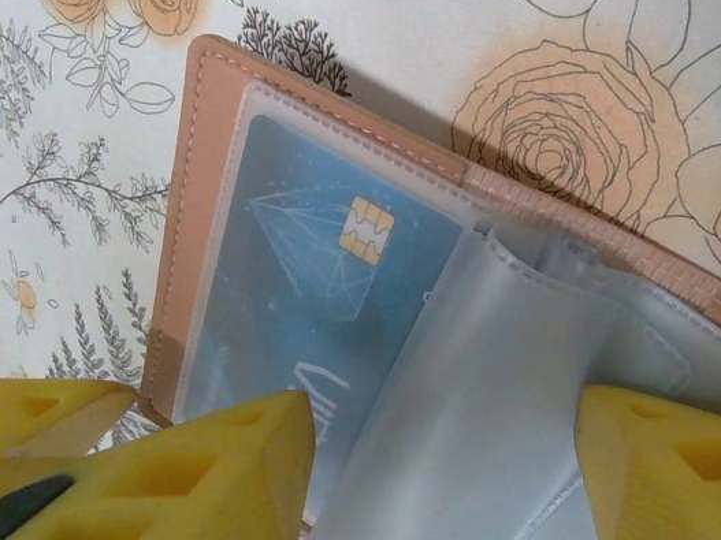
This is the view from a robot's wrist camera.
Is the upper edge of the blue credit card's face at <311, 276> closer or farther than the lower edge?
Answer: Closer
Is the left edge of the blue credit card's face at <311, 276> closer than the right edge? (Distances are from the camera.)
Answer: No
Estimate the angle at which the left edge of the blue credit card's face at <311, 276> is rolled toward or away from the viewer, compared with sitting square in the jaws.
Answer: Away from the viewer by 24°
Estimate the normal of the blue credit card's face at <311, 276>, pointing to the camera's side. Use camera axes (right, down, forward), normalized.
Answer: x=-0.52, y=0.36, z=-0.78
